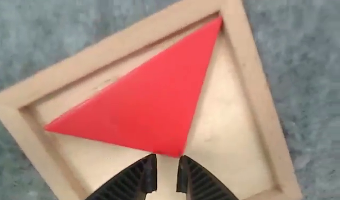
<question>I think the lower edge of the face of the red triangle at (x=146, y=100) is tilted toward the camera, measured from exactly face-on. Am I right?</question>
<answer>No.</answer>
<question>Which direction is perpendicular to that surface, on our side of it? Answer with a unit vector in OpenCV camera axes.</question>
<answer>x=0.09, y=0.28, z=-0.96</answer>
